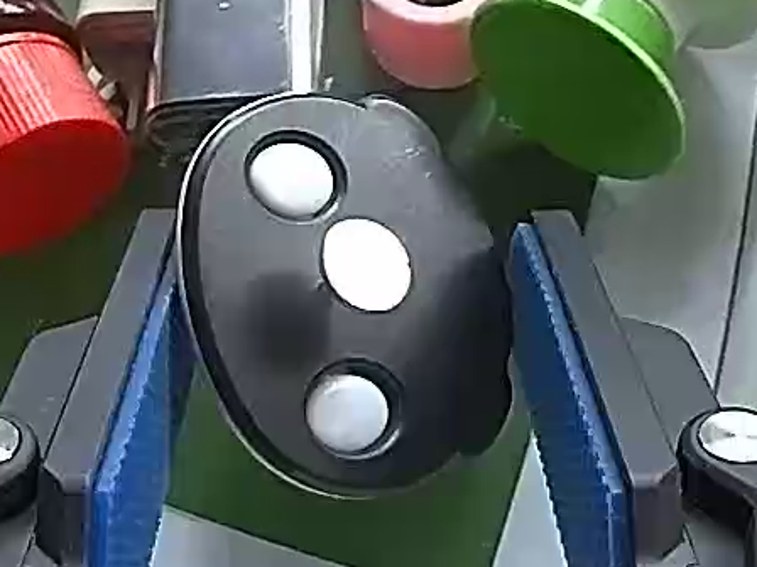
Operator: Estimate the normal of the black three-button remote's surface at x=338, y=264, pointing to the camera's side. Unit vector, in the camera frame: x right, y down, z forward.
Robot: [0.29, -0.25, -0.92]
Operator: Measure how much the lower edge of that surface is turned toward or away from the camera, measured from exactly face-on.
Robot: Toward the camera by 16°
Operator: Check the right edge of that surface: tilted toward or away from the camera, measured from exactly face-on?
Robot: Away from the camera
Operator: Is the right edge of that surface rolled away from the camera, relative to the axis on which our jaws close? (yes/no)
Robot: Yes
